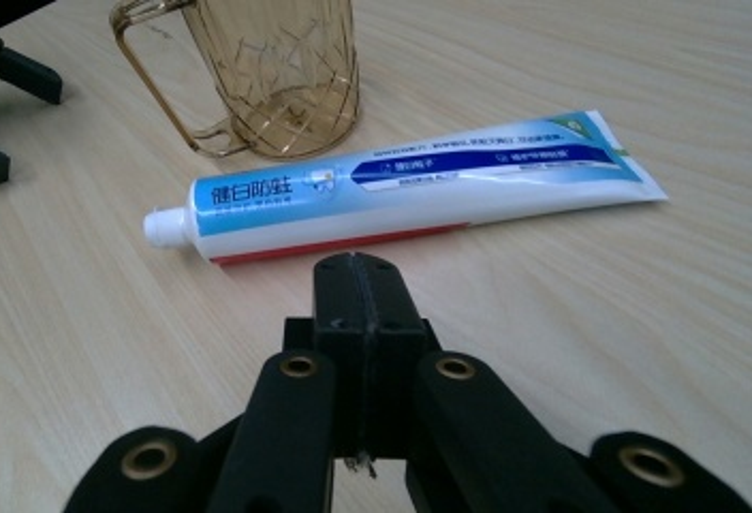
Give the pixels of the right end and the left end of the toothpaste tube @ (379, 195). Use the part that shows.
(661, 146) and (145, 236)

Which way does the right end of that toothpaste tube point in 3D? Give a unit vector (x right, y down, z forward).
(0.98, -0.17, 0.14)

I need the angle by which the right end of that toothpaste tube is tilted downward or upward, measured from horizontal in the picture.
10° upward

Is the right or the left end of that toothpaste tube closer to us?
the left end

